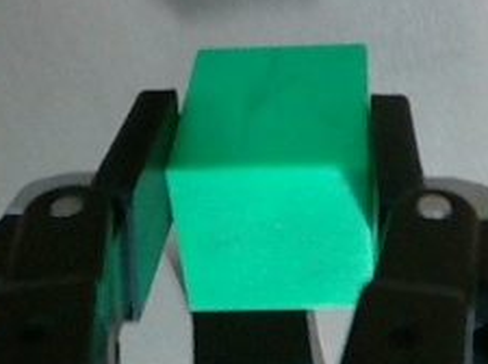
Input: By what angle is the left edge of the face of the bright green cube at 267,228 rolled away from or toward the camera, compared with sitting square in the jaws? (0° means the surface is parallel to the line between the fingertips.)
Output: away by 2°
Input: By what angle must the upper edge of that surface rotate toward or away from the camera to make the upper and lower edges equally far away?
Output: turn it away from the camera by 42°
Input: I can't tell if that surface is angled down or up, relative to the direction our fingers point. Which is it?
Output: down
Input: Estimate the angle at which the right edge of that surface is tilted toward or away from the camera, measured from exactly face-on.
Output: toward by 7°
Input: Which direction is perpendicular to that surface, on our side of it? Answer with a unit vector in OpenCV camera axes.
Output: [-0.12, 0.63, -0.77]
